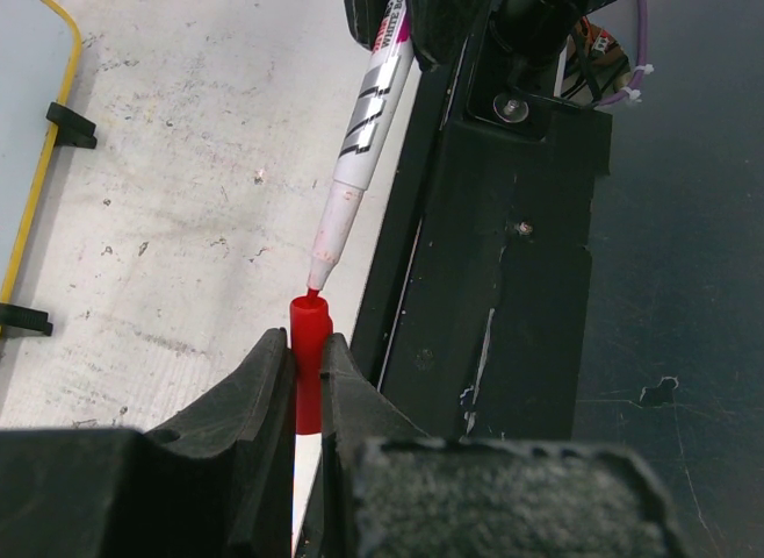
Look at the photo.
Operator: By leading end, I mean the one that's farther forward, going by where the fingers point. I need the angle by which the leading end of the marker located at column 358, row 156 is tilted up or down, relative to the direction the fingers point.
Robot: Up by 55°
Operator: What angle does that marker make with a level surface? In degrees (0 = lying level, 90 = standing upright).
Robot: 34°
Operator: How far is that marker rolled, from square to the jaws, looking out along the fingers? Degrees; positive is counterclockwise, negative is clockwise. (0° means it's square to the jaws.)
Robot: -22
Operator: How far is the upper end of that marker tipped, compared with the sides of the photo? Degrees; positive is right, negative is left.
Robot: 18
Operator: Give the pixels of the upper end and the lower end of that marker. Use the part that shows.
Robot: column 410, row 2 and column 313, row 290
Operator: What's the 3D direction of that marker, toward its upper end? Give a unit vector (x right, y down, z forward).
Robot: (0.34, -0.92, -0.21)
